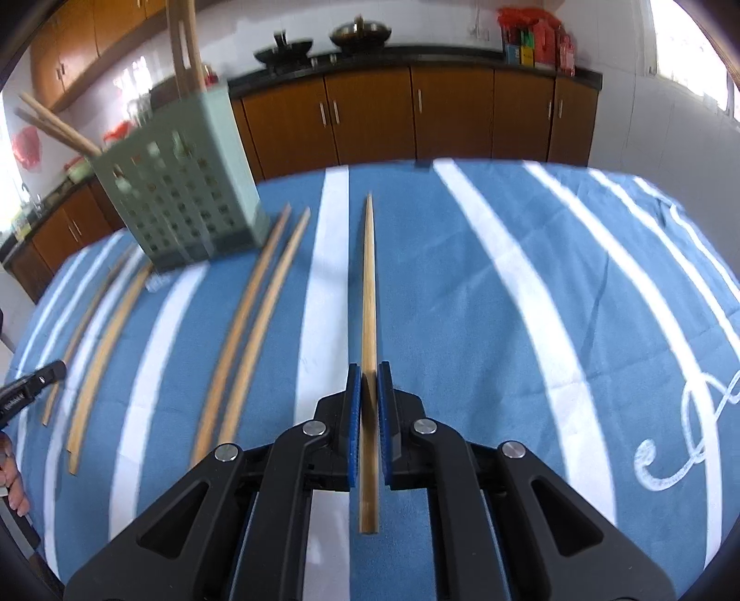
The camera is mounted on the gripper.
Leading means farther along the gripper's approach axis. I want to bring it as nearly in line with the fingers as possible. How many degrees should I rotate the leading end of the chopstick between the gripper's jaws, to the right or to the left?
0°

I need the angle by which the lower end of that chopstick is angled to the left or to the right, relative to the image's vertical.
0°

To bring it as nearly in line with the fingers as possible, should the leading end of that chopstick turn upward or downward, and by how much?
Turn it 31° down

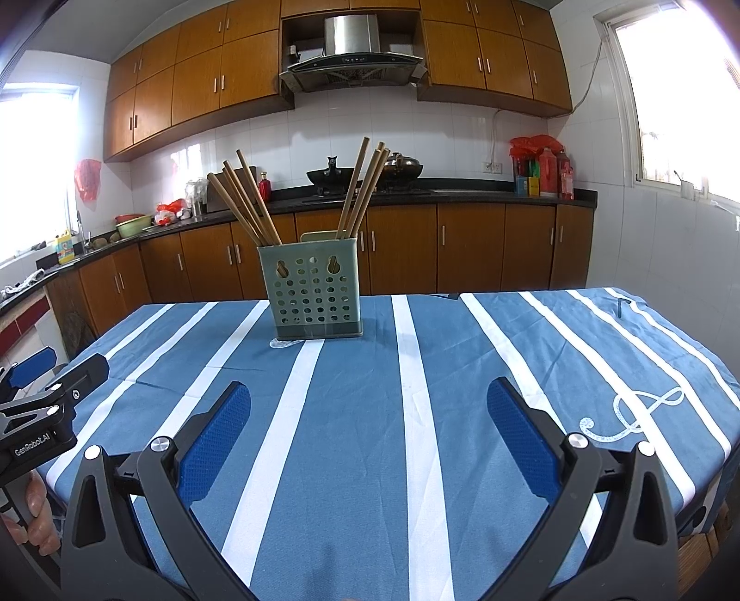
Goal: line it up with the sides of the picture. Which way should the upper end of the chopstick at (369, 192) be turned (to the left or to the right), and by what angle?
Turn it 22° left

